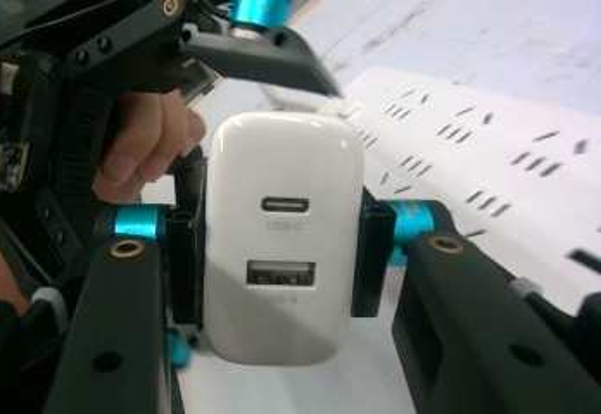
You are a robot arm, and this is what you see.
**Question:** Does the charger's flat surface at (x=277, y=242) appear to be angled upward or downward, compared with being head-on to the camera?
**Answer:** down

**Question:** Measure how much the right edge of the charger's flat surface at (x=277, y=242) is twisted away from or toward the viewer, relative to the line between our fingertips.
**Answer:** 2 degrees toward

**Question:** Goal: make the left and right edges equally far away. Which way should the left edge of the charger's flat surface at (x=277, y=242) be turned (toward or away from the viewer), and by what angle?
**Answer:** turn it 5 degrees away from the viewer

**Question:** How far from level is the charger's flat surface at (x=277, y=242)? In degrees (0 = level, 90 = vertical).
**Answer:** 60 degrees

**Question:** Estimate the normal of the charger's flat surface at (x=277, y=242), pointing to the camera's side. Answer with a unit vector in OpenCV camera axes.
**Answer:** [0.14, 0.13, -0.98]

